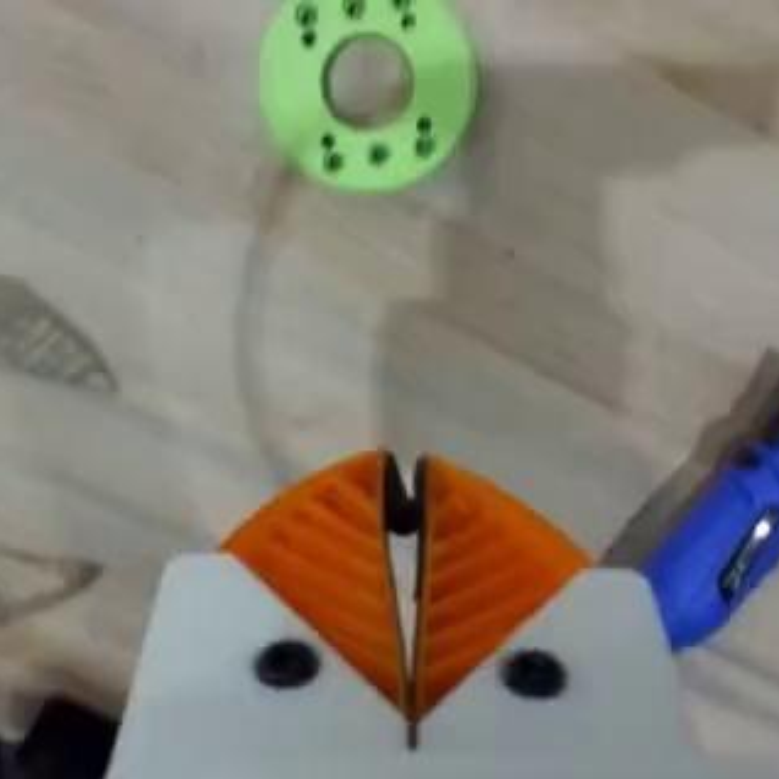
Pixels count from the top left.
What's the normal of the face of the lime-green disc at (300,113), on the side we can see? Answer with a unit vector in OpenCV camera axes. x=-0.01, y=0.27, z=-0.96
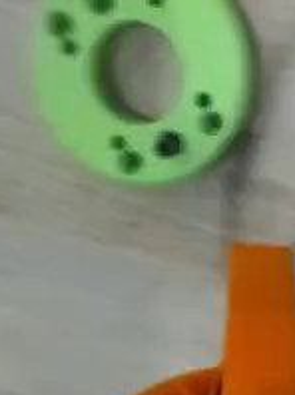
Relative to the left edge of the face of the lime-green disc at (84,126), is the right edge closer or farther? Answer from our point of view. closer
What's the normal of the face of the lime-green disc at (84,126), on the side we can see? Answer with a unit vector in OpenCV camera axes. x=-0.30, y=0.20, z=-0.93
